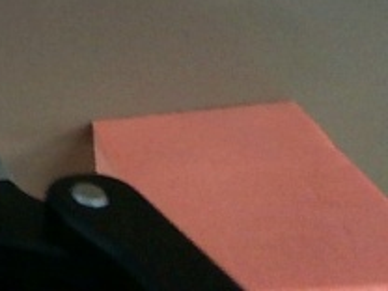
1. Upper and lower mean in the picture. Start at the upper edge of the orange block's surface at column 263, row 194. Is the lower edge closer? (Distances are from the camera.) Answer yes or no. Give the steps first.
Normal (right, down, forward): [0.08, -0.74, -0.67]
Result: yes
